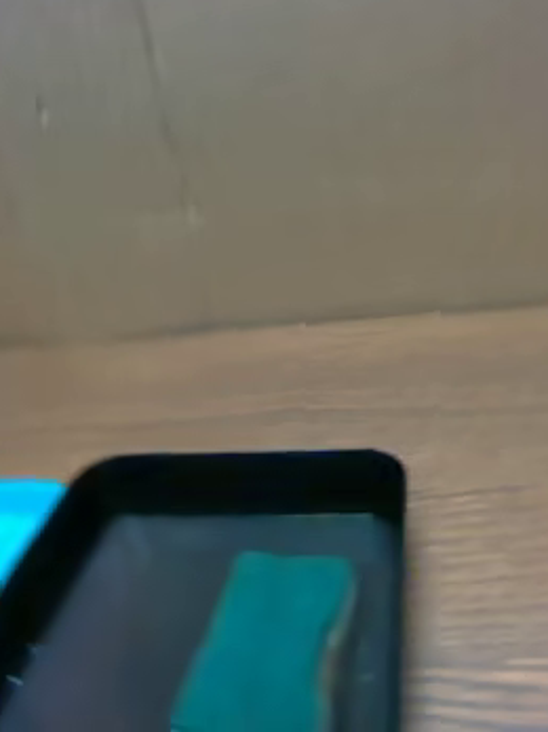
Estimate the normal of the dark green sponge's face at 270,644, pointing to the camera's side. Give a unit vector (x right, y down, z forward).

(-0.12, -0.88, -0.46)

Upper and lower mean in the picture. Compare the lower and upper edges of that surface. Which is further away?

The upper edge

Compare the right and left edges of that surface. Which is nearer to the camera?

The right edge

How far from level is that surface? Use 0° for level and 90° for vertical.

2°

